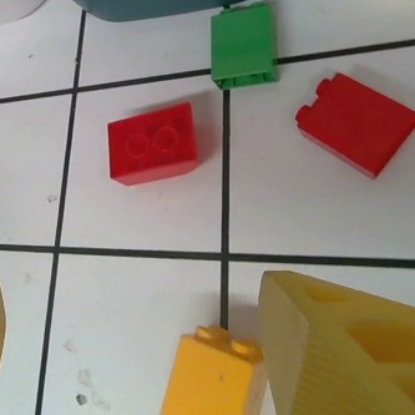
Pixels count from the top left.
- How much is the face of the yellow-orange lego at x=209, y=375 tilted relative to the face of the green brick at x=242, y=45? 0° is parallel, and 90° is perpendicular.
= 1 degree
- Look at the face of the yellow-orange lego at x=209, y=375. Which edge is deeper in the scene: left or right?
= The left edge
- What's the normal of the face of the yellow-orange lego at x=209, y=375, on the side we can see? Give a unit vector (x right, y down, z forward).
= [-0.32, -0.18, -0.93]
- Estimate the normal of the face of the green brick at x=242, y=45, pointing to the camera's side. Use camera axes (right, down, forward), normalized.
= [-0.31, -0.17, -0.93]
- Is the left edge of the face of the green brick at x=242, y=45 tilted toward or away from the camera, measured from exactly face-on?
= Away from the camera
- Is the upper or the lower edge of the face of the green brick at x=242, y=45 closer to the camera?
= The lower edge
